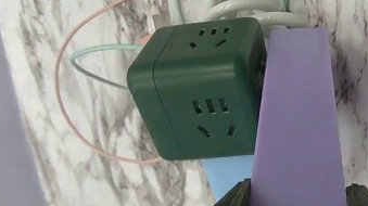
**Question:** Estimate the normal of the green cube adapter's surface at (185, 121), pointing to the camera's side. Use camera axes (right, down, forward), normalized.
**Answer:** x=-0.28, y=0.54, z=-0.79

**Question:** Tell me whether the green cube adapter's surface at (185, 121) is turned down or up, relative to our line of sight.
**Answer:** Down.

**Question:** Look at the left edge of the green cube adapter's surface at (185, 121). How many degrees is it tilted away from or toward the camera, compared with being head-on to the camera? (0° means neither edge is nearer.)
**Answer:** Away from the camera by 20°.

